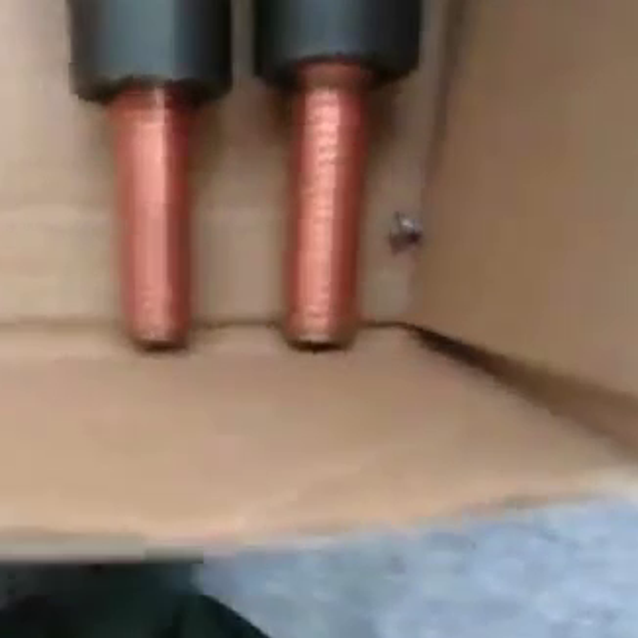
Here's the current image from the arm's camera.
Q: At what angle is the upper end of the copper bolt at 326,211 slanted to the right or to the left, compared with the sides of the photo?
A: To the right by 4°
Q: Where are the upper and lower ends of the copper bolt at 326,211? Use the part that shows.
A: 335,63 and 317,346
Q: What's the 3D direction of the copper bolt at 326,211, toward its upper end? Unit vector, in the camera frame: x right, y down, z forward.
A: [0.05, -1.00, -0.07]
